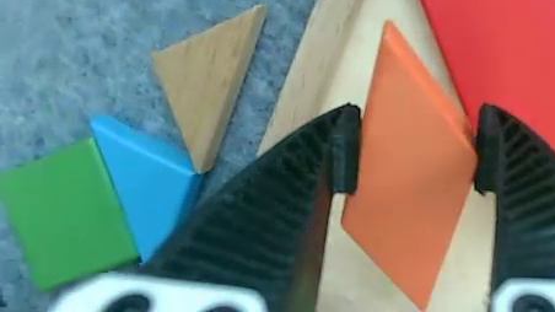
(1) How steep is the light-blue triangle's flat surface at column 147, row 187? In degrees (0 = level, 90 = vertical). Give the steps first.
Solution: Normal (right, down, forward): x=-0.38, y=0.26, z=-0.89
Up: x=-0.39, y=0.25, z=-0.89
Result: 1°
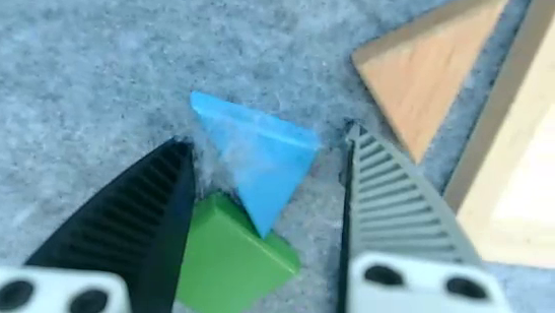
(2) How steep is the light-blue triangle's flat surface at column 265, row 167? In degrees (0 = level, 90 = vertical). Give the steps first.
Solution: Normal (right, down, forward): x=0.03, y=0.52, z=-0.85
Up: x=0.08, y=0.61, z=-0.79
Result: 7°
